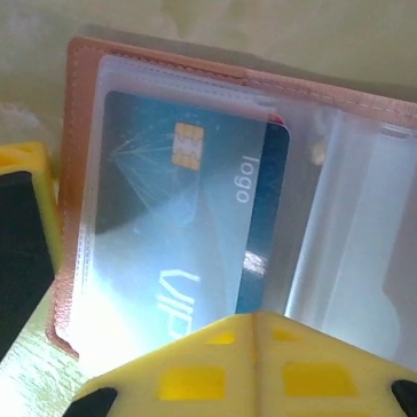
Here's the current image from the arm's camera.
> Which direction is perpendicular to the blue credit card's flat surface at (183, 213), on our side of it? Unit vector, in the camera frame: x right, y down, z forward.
[-0.52, 0.23, -0.83]
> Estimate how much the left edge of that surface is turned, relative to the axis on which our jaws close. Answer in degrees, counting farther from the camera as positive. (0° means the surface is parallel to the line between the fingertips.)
26
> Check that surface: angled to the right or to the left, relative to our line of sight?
To the left.
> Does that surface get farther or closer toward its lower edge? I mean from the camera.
Farther.
